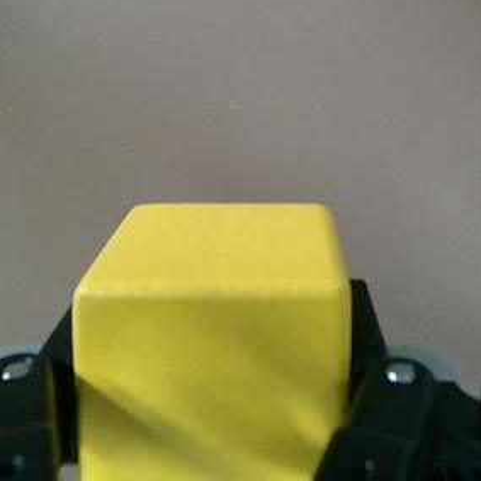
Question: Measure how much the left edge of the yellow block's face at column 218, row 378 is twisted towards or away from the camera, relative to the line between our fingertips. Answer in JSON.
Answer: {"direction": "away", "degrees": 1}

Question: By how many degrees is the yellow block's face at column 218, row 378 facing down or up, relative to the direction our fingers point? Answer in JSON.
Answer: {"direction": "up", "degrees": 3}

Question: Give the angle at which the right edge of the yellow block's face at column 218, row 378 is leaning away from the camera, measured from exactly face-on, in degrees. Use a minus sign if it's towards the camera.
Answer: -5

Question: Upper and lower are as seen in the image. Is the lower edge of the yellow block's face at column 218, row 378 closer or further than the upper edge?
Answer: further

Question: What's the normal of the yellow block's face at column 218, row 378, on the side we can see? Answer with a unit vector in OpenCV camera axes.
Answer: (-0.05, 0.31, -0.95)

